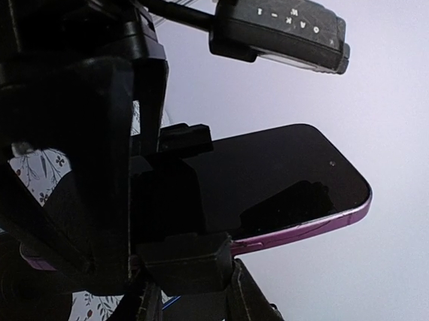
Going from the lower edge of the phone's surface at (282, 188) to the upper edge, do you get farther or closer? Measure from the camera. Farther.
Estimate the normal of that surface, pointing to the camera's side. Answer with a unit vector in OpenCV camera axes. [-0.19, -0.82, -0.54]
